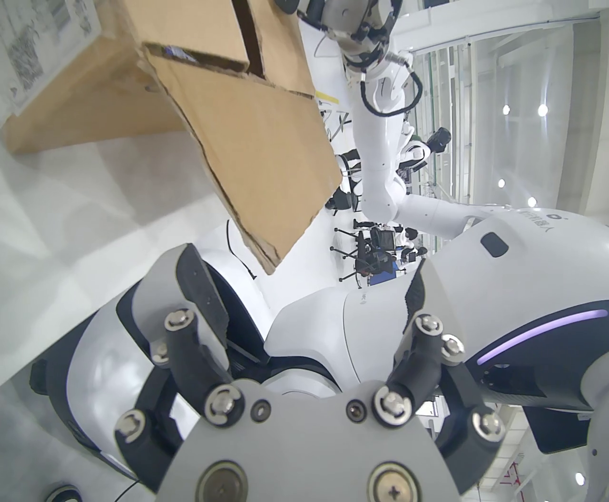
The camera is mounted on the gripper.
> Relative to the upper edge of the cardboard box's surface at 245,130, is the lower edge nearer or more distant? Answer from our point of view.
nearer
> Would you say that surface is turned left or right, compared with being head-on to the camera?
right
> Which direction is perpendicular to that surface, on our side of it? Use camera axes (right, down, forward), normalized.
[0.88, -0.21, -0.43]
